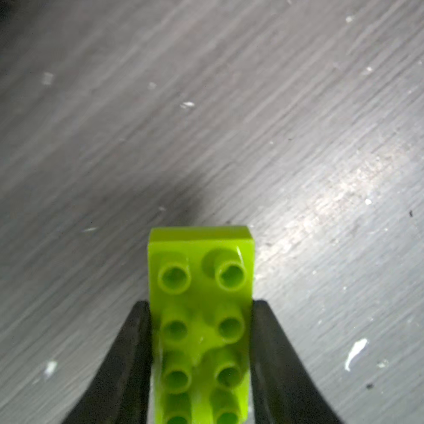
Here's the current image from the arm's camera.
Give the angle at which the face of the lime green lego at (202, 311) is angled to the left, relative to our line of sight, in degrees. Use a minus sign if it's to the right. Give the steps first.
Normal (right, down, forward): (0.11, 0.24, -0.96)
Result: -5
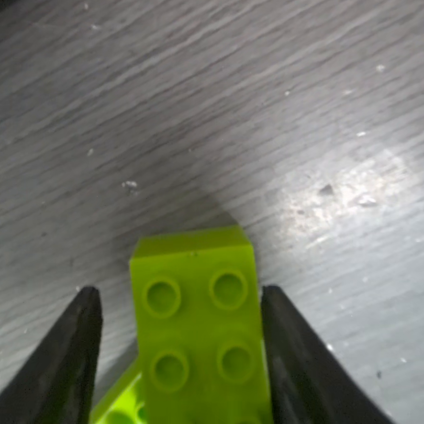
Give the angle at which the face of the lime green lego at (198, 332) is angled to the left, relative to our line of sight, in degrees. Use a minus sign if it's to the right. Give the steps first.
Normal (right, down, forward): (0.06, 0.15, -0.99)
Result: -1
